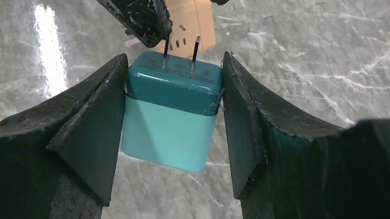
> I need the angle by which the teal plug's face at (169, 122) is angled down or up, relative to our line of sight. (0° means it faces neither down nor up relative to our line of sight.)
Down by 36 degrees.
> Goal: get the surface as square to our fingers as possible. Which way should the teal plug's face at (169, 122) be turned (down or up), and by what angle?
Turn it down by 31 degrees.
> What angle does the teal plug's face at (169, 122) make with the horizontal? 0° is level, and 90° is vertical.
39 degrees.
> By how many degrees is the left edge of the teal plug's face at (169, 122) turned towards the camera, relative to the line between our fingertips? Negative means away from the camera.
-7
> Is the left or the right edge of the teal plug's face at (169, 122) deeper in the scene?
The left edge.
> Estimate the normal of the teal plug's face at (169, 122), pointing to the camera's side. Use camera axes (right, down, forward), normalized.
x=-0.11, y=0.55, z=-0.82
